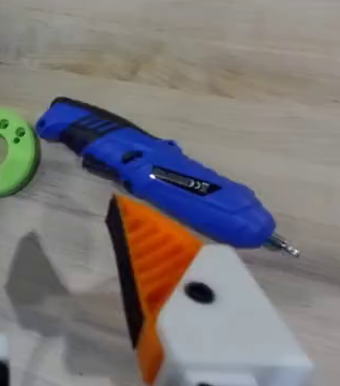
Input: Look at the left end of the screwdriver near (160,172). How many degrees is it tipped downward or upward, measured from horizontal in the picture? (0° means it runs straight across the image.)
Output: 32° up
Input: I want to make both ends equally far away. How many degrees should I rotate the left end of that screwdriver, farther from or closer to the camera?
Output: turn it 5° closer to the camera
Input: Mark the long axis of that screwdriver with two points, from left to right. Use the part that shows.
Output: (48,103) and (297,257)
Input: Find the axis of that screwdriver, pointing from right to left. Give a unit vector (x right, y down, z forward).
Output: x=-0.82, y=-0.57, z=0.03
